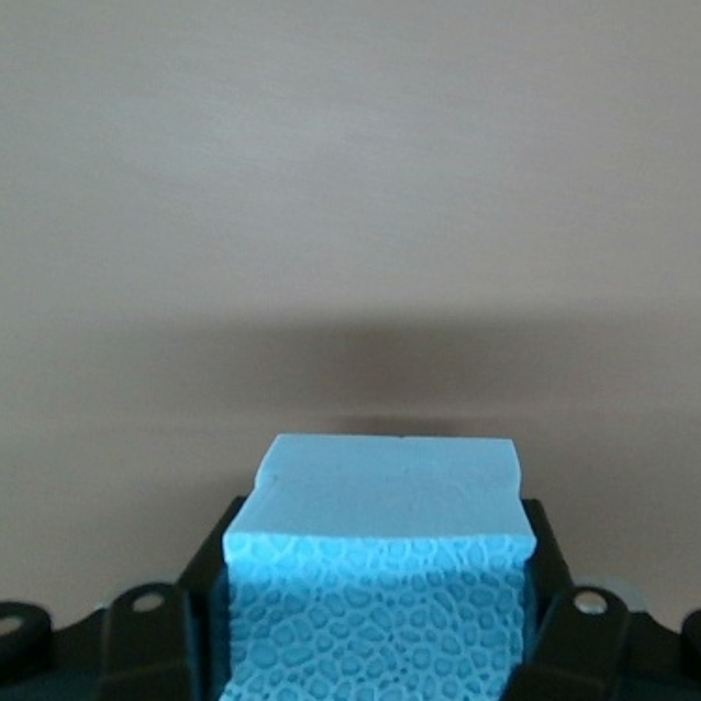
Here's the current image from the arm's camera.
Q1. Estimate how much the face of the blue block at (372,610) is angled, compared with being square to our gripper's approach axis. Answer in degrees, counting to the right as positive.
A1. 4

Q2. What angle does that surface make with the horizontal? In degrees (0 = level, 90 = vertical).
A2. 6°

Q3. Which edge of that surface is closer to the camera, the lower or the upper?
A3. The upper edge

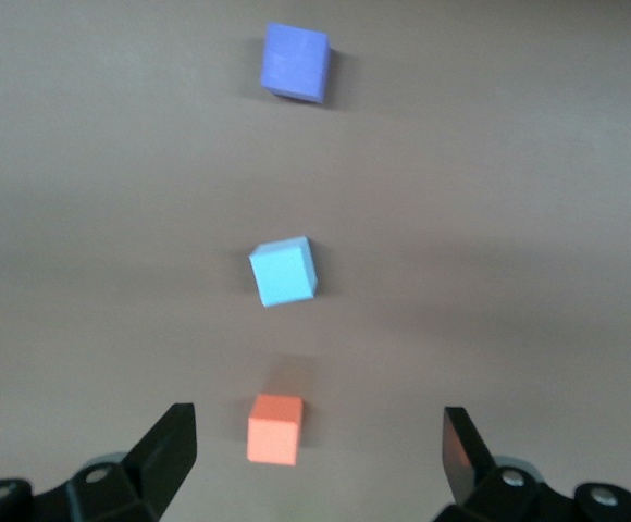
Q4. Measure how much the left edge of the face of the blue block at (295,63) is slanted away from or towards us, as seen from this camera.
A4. Away from us by 6°

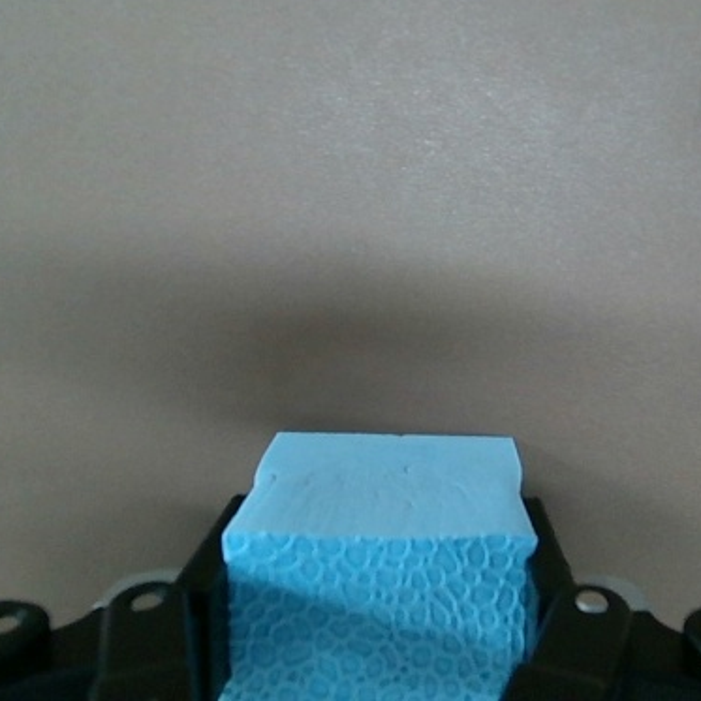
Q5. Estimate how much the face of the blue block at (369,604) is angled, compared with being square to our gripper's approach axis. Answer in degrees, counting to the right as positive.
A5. 3

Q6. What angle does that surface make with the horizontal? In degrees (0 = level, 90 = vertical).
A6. 1°

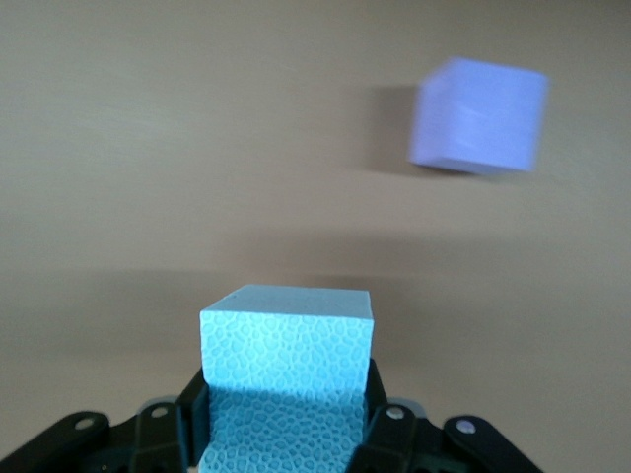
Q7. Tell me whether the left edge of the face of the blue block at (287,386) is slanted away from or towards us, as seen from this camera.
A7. Away from us

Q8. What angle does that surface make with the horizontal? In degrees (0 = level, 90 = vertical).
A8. 10°

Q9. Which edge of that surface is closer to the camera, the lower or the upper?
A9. The upper edge

